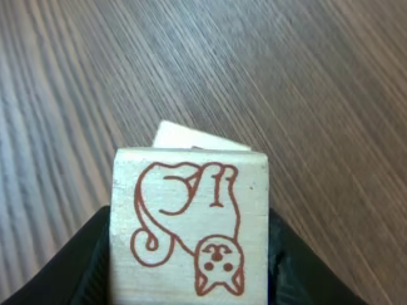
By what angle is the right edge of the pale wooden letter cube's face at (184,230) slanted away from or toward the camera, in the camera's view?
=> toward the camera by 7 degrees
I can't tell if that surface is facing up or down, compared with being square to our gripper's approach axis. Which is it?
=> up
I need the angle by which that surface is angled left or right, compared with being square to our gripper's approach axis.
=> left by 8 degrees
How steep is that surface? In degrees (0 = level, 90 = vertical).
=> 8 degrees
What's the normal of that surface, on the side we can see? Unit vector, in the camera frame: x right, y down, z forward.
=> x=-0.08, y=-0.03, z=-1.00
